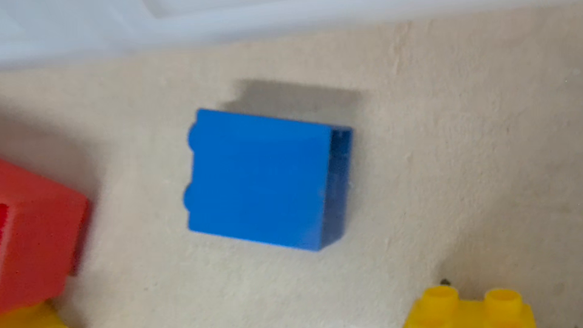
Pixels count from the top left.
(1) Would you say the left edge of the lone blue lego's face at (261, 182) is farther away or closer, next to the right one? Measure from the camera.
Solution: Farther away.
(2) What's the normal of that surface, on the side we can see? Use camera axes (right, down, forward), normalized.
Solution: (-0.48, 0.05, -0.88)
